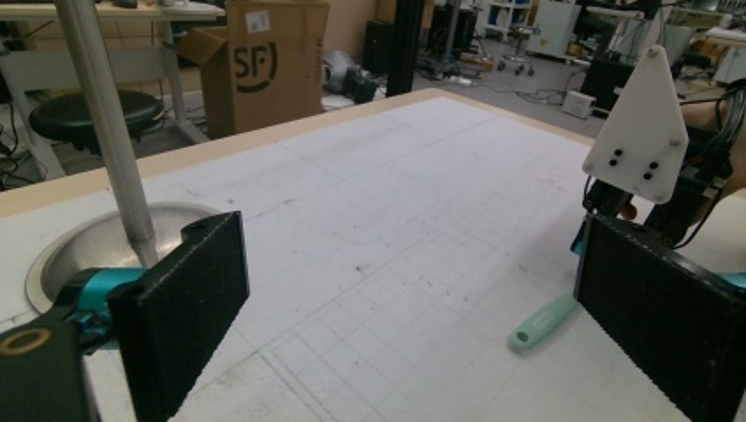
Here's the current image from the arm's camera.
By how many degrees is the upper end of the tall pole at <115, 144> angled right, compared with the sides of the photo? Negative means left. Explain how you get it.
Ends: upper <73, 0>; lower <150, 265>
Result: -16
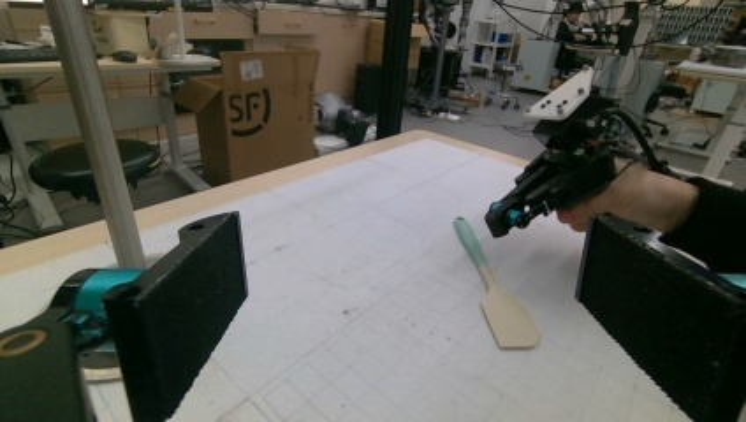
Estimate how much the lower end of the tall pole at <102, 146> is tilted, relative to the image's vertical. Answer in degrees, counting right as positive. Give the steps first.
Ends: lower <135, 270>; upper <61, 0>
Result: 15
